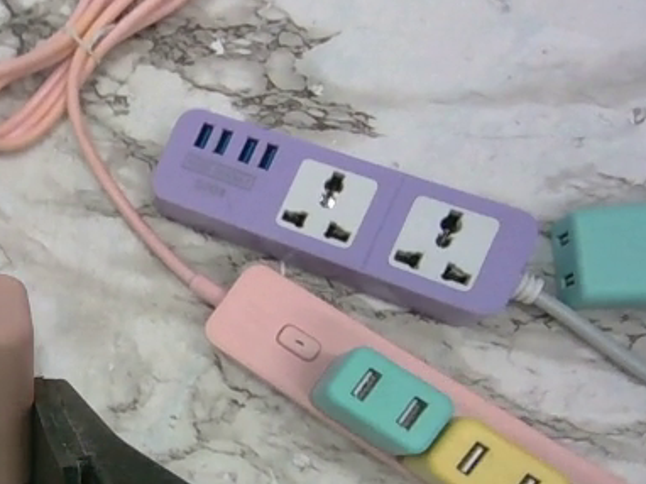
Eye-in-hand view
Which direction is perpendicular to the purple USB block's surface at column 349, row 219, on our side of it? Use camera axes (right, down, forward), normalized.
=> x=0.11, y=-0.23, z=-0.97
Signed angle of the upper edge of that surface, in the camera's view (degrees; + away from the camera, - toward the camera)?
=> 15
